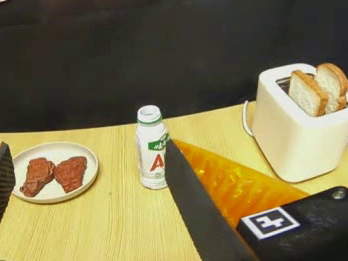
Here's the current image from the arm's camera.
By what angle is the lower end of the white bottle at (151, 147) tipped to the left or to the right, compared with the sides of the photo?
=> 2° to the right.
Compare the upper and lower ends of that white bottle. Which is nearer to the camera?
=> The upper end.
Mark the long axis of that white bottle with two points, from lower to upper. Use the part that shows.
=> (152, 189) and (150, 105)
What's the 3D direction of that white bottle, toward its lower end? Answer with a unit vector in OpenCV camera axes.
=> [0.02, 0.86, 0.51]
